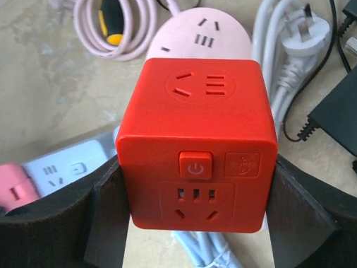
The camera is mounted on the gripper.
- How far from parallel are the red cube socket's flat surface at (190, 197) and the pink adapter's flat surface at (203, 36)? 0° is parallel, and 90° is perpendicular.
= 40°
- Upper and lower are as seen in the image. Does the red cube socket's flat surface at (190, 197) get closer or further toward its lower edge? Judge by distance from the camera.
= further
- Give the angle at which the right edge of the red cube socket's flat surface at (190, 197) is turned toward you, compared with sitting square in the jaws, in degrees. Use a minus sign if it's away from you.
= 2
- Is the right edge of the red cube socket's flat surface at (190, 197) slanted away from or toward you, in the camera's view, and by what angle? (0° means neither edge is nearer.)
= toward me by 5°
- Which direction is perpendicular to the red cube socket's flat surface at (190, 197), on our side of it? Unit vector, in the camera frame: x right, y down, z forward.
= [-0.09, 0.64, -0.76]
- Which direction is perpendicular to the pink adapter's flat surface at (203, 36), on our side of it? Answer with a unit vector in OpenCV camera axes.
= [-0.46, 0.07, -0.88]
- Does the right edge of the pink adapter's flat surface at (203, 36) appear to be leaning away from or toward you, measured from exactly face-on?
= toward me
